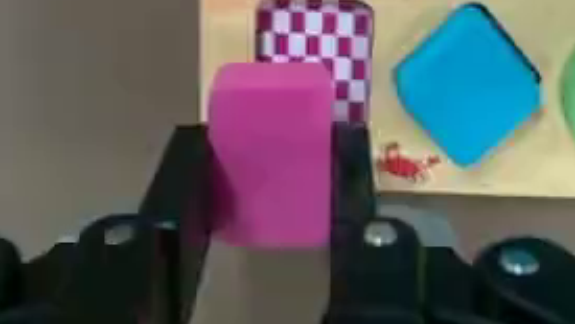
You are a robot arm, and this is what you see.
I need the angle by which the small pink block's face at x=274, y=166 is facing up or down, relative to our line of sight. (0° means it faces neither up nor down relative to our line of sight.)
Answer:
Down by 26°.
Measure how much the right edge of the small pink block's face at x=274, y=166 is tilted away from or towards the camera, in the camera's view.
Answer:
Towards the camera by 1°.
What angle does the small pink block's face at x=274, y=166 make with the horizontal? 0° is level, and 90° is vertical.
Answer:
7°.
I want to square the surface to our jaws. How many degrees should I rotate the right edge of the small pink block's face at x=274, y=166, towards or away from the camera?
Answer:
Turn it towards the camera by 2°.
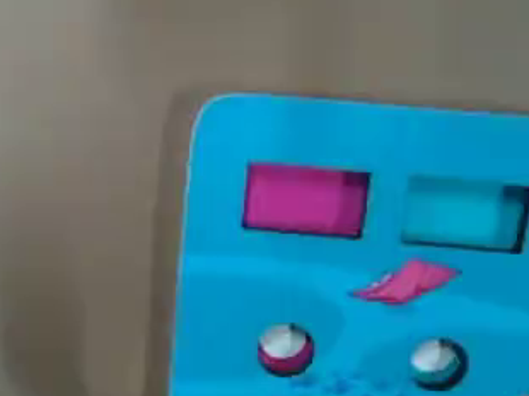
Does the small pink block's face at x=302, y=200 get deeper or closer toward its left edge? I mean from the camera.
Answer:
Closer.
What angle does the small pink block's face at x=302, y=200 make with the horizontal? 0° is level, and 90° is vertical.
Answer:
1°.
